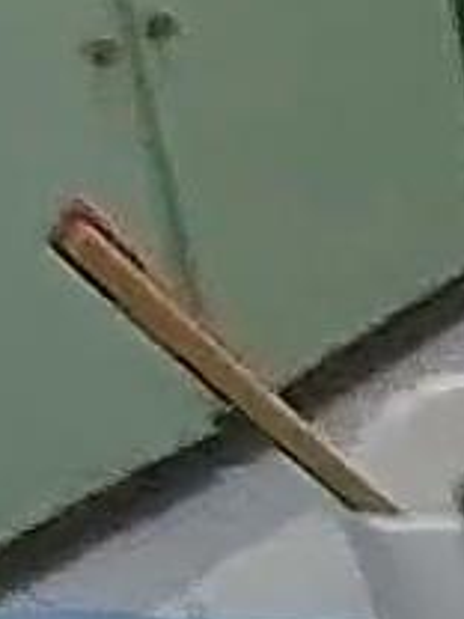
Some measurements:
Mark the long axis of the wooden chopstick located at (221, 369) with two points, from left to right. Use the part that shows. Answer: (59, 212) and (389, 522)
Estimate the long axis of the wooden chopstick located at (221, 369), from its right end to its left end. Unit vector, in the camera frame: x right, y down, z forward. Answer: x=-0.67, y=-0.63, z=-0.38
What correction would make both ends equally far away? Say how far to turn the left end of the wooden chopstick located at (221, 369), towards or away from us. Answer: turn it away from us by 24 deg
